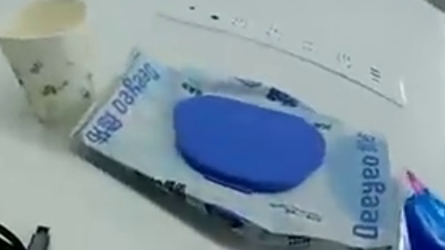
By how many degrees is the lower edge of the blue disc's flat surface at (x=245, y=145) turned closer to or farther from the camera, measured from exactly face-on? 46 degrees closer
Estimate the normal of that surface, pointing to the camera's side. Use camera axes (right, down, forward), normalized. [0.04, -0.76, -0.65]
